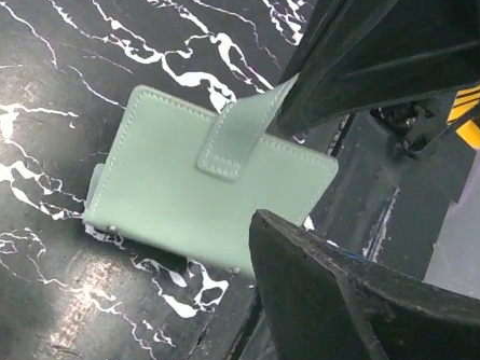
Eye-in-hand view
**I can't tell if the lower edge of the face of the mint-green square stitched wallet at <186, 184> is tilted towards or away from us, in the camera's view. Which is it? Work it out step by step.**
Normal (right, down, forward): (0.09, 0.44, -0.89)
Result: Away.

